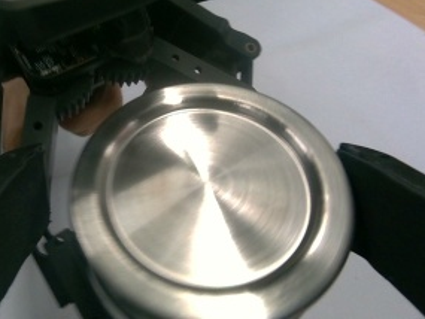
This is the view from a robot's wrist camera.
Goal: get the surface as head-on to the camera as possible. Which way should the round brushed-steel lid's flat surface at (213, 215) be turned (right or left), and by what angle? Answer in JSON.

{"turn": "left", "degrees": 10}

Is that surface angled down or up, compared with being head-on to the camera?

up

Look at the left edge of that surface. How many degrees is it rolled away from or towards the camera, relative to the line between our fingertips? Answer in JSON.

{"direction": "none", "degrees": 0}

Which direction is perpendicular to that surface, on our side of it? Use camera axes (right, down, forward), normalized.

x=0.16, y=-0.42, z=-0.89

